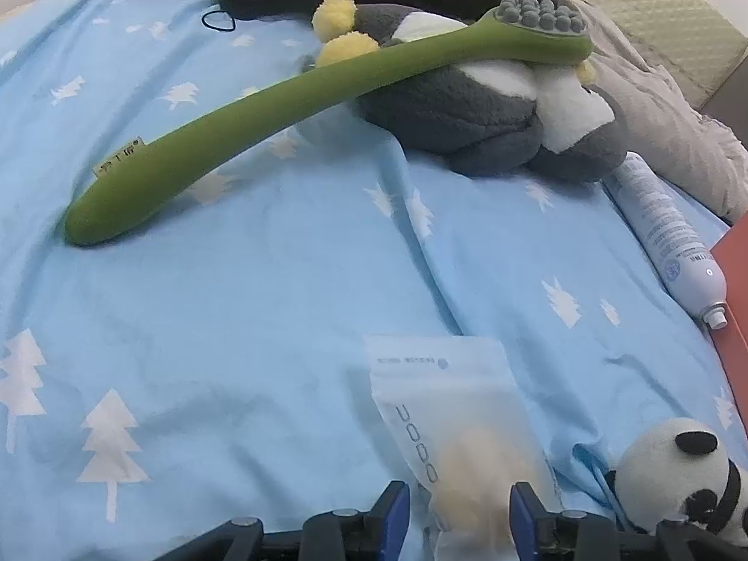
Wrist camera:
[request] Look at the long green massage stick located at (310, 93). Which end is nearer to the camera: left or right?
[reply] left
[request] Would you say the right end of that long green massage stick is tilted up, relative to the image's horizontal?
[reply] yes
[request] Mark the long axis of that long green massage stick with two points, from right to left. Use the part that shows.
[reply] (588, 22) and (65, 241)
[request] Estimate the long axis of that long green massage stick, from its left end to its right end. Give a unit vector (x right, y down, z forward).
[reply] [0.72, -0.54, 0.44]
